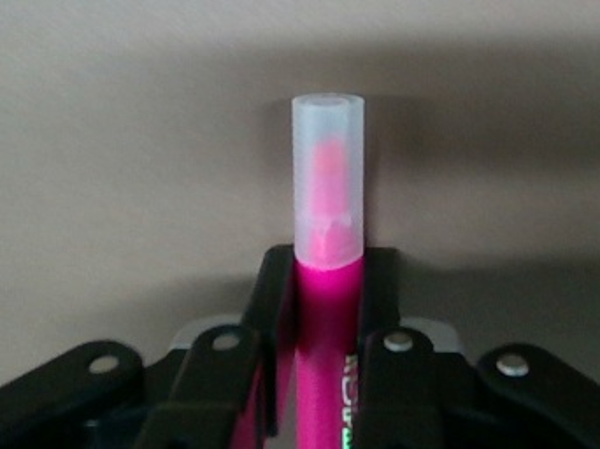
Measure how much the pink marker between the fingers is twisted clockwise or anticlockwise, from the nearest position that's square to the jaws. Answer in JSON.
{"direction": "clockwise", "degrees": 2}
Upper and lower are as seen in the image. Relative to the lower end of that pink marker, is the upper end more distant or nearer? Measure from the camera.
Nearer
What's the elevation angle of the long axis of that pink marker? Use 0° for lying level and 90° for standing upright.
0°
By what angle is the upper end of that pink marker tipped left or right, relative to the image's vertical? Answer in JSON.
{"direction": "right", "degrees": 1}
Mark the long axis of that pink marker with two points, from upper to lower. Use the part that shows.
<330, 95> and <326, 448>
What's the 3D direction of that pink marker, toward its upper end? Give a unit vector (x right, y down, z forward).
x=0.00, y=-0.93, z=-0.36
